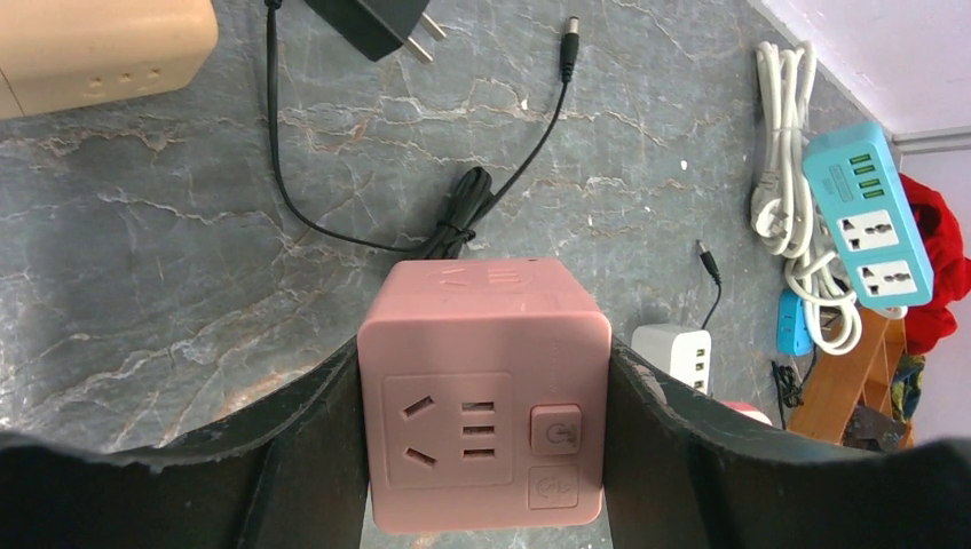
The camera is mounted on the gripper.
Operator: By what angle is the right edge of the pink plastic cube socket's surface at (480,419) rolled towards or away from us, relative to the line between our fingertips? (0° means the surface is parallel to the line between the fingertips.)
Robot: away from us by 3 deg
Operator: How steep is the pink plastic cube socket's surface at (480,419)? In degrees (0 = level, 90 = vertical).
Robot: 37 deg
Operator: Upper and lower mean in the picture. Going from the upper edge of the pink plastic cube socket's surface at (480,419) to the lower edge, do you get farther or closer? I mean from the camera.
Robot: farther
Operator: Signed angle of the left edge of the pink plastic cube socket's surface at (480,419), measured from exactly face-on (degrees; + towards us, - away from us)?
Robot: 2
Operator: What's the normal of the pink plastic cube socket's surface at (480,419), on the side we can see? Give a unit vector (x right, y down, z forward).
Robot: (0.04, 0.23, -0.97)
